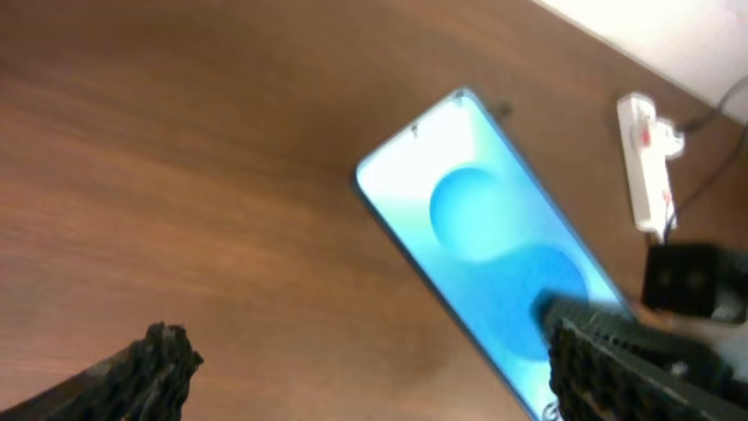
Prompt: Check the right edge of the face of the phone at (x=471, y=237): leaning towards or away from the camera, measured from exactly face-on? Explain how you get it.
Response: Normal (right, down, forward): (0.17, -0.11, -0.98)
Result: Away from the camera

